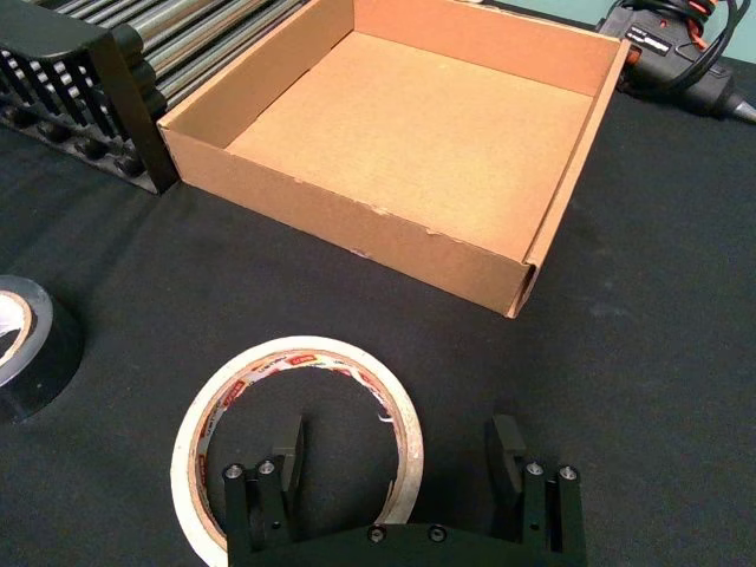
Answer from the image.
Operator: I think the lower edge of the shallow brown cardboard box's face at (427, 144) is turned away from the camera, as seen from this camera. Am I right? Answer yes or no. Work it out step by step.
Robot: Normal (right, down, forward): x=-0.01, y=-0.58, z=-0.82
Result: No
